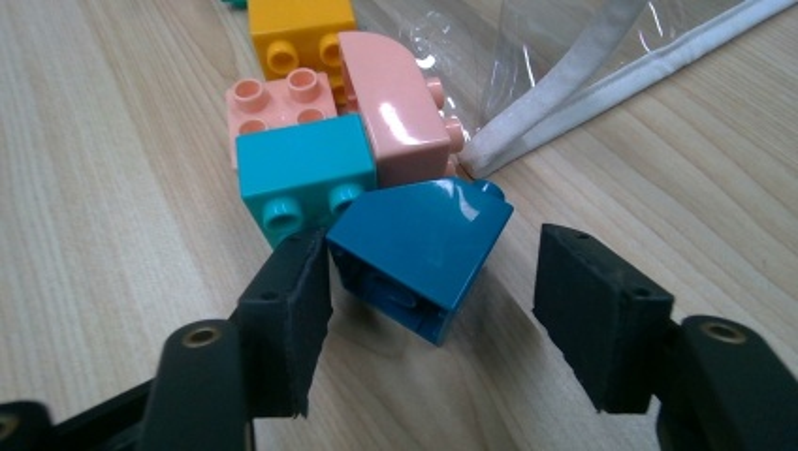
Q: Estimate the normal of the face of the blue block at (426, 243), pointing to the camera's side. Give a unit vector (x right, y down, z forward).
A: [-0.03, -0.48, -0.87]
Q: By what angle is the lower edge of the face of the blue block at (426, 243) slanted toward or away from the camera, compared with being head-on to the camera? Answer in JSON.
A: {"direction": "toward", "degrees": 27}
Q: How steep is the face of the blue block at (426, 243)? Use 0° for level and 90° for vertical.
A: 2 deg
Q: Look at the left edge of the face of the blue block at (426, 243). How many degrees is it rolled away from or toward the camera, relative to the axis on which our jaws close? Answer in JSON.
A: {"direction": "away", "degrees": 3}
